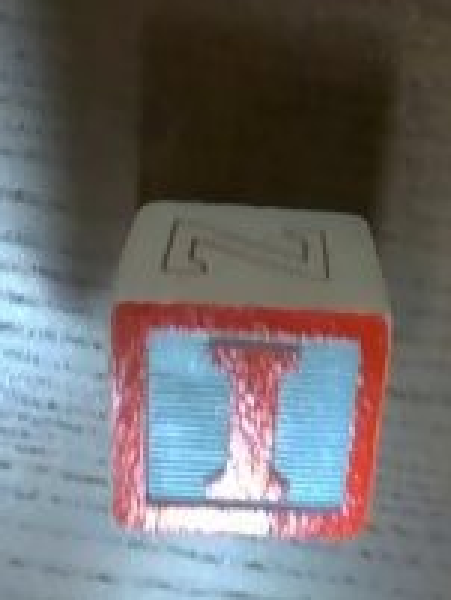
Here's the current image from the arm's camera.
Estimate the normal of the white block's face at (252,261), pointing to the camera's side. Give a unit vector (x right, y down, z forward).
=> x=0.03, y=-0.90, z=-0.43
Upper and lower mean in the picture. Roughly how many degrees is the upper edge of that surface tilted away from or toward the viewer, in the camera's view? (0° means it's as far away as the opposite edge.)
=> Away by 67 deg
